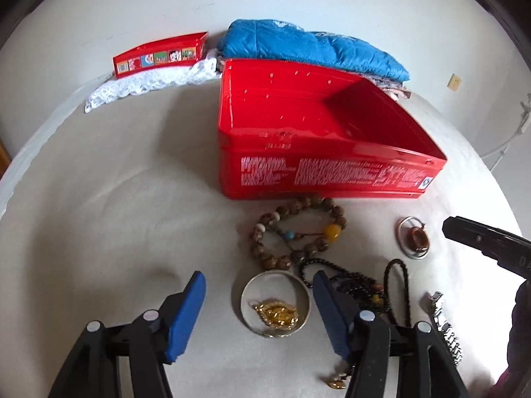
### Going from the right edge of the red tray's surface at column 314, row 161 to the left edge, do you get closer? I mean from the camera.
yes

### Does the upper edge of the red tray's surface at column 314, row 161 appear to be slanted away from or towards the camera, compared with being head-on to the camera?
towards

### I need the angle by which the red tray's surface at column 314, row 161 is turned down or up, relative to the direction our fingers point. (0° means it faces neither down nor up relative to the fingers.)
41° down

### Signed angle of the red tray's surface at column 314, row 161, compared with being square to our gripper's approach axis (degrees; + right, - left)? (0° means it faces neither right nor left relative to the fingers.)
8

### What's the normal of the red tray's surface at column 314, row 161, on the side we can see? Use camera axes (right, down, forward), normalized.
x=0.12, y=0.76, z=-0.64

